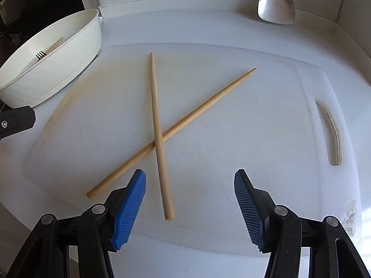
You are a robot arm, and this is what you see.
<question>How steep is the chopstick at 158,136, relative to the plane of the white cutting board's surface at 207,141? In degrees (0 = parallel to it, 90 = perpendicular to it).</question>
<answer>1 degree</answer>
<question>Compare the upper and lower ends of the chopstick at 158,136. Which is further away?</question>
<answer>upper</answer>
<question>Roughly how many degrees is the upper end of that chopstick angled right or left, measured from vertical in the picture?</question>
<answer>6 degrees left</answer>
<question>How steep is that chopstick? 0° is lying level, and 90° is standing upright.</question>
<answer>1 degree</answer>
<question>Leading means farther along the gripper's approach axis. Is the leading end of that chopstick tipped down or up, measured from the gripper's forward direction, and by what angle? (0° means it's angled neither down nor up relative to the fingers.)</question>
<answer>39 degrees up</answer>
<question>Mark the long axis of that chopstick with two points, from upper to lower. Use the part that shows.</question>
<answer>151,52 and 170,220</answer>
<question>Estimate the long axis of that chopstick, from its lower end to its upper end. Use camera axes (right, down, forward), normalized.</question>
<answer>(-0.17, -0.82, 0.55)</answer>
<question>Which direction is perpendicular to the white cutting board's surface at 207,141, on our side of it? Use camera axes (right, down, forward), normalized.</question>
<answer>(-0.08, -0.53, -0.84)</answer>
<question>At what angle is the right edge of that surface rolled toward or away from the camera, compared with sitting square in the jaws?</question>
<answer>4 degrees toward</answer>
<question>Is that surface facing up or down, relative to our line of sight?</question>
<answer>up</answer>
